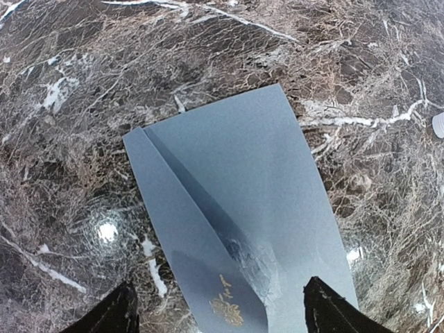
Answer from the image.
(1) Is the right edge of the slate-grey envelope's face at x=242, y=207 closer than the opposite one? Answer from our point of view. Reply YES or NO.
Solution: NO
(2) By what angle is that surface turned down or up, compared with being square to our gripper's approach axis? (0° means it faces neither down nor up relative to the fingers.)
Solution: 32° up.
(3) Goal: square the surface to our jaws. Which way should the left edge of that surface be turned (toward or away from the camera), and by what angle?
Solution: Turn it 6° away from the camera.
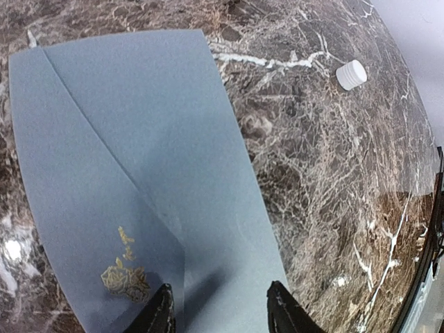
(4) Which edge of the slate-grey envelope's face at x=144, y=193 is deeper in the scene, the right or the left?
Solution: Right.
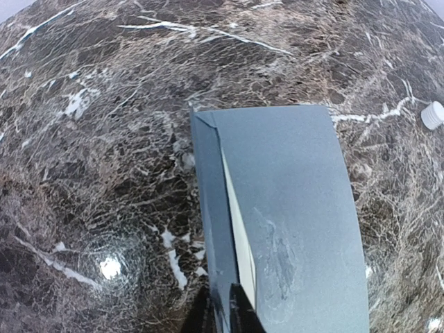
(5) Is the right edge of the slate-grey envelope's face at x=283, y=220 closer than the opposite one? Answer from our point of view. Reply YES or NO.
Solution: NO
